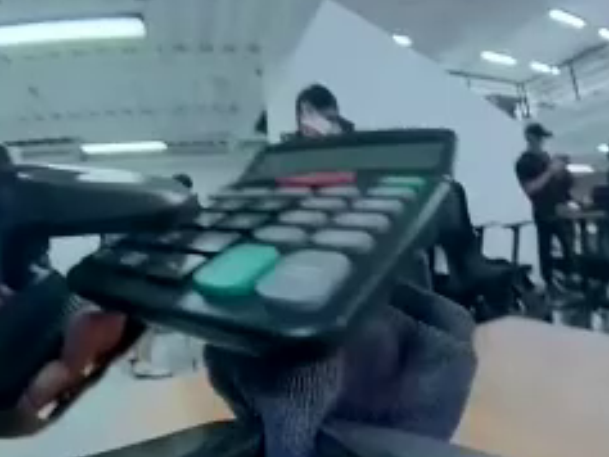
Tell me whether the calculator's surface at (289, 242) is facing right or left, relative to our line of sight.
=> left
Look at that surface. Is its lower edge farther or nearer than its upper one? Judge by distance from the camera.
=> nearer
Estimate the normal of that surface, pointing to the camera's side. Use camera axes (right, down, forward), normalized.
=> [-0.19, -0.86, -0.47]
